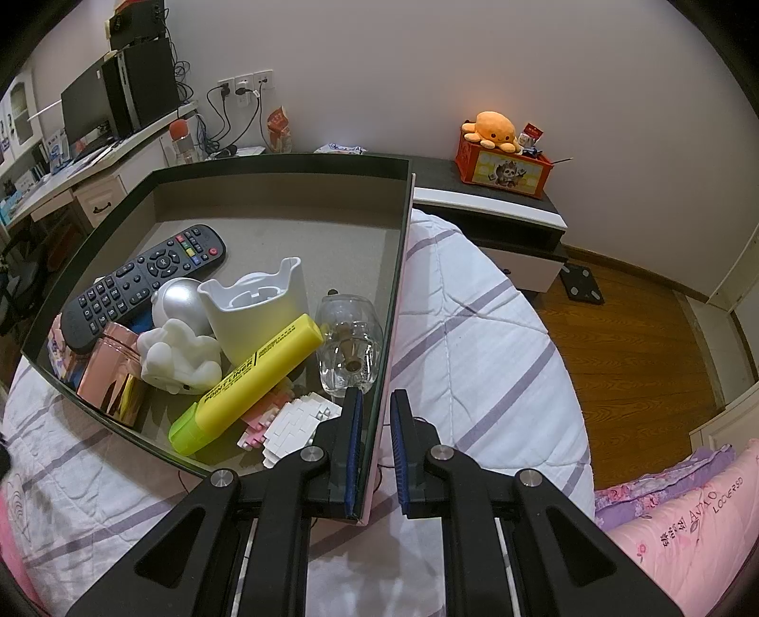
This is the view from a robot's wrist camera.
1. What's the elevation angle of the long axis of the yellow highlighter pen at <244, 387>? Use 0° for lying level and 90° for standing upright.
20 degrees
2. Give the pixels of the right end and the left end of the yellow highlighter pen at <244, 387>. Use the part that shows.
<316, 324> and <175, 450>
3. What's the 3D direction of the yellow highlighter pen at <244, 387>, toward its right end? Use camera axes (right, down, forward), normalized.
(0.77, -0.63, 0.11)
